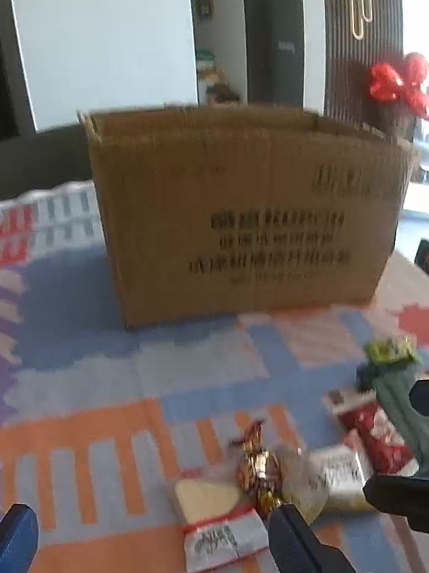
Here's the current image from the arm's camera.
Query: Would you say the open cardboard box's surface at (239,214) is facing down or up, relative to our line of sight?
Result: Down
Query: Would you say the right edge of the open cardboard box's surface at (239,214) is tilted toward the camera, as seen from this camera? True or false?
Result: False
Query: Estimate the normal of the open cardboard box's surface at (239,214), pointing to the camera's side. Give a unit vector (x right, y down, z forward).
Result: x=0.27, y=0.58, z=-0.77
